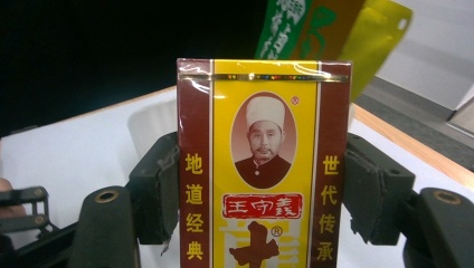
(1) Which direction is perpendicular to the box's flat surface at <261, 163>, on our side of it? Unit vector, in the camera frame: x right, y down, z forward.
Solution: x=0.02, y=0.12, z=-0.99
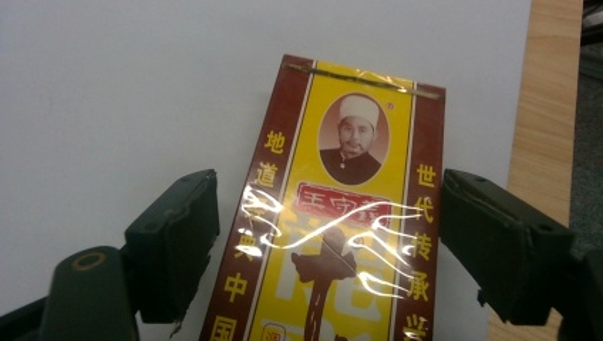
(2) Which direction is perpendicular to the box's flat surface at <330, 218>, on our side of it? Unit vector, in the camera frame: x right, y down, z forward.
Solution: x=0.05, y=-0.36, z=-0.93
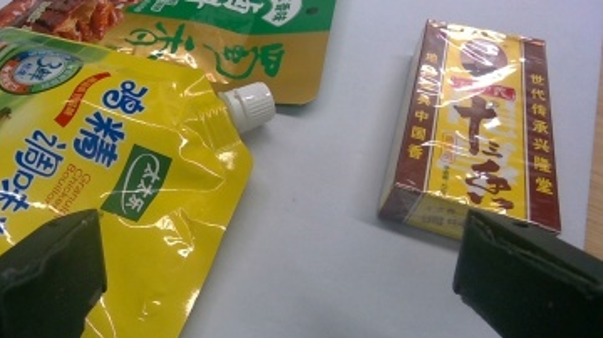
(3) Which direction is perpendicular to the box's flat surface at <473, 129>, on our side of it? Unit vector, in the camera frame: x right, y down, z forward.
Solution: x=0.10, y=-0.61, z=-0.79
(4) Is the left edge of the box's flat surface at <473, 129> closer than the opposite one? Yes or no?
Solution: Yes
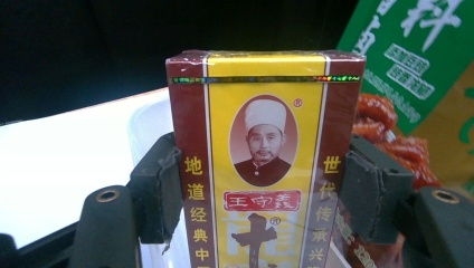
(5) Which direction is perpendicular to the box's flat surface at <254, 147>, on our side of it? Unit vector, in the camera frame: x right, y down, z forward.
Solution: x=-0.01, y=0.32, z=-0.95
